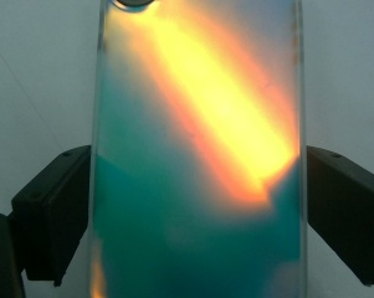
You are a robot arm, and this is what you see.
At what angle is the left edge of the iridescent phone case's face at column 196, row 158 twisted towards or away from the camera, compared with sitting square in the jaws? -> 0 deg.
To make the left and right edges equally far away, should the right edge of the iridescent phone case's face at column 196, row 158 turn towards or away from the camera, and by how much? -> Turn it towards the camera by 5 deg.
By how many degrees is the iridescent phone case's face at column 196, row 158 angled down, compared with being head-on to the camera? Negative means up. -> -6
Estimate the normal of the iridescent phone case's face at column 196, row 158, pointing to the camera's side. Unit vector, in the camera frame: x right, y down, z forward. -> [0.06, -0.13, -0.99]
